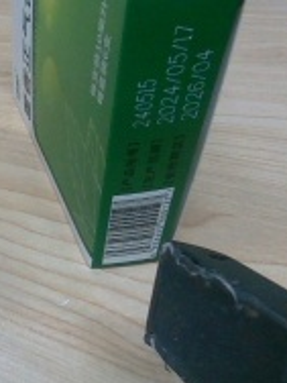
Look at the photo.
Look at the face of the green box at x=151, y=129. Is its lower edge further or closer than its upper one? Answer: further
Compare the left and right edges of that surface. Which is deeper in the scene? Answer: right
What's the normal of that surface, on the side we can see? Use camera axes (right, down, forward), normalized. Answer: x=0.33, y=0.60, z=-0.73
